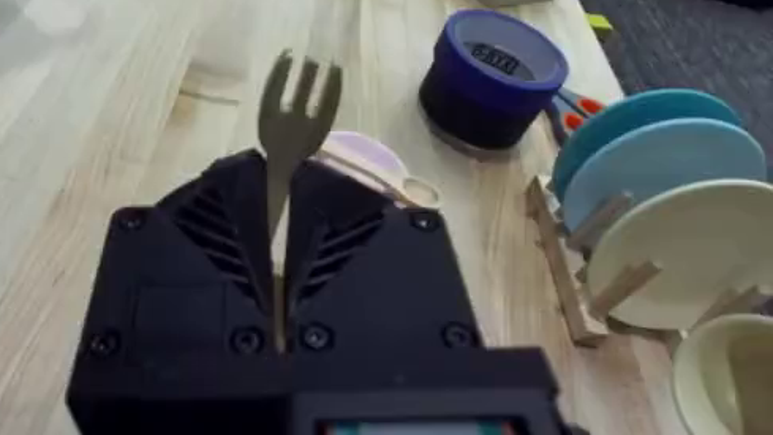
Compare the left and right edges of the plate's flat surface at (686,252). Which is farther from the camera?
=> the right edge
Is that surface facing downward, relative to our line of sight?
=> yes
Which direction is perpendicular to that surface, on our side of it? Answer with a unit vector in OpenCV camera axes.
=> (0.09, 0.66, -0.75)
